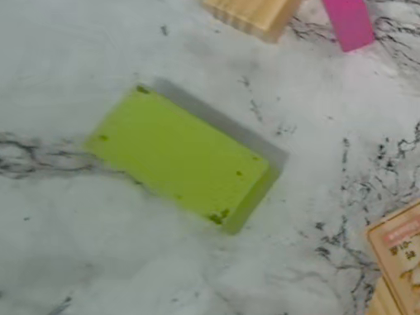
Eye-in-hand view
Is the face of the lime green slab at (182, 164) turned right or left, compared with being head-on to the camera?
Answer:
left
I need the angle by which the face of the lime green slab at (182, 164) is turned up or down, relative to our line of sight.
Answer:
up by 18 degrees
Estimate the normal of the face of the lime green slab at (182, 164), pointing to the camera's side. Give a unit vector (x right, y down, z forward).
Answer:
[-0.34, -0.29, -0.89]
